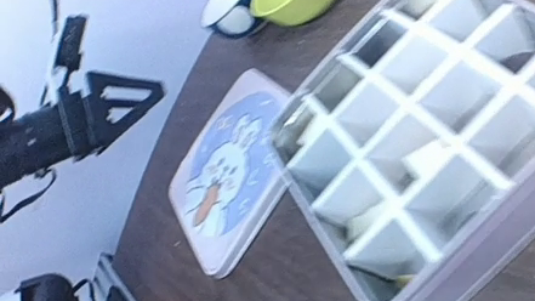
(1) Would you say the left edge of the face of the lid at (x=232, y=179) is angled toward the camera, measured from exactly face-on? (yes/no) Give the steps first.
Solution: Normal (right, down, forward): (-0.72, -0.41, -0.56)
Result: no
